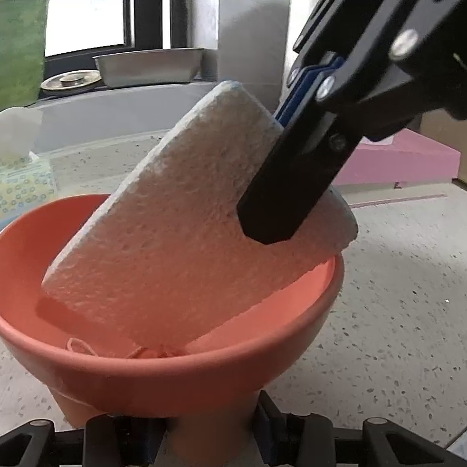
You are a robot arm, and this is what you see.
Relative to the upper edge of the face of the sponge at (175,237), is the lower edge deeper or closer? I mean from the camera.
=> Deeper.
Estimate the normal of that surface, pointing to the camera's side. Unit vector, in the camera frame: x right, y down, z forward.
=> x=0.08, y=0.43, z=-0.90
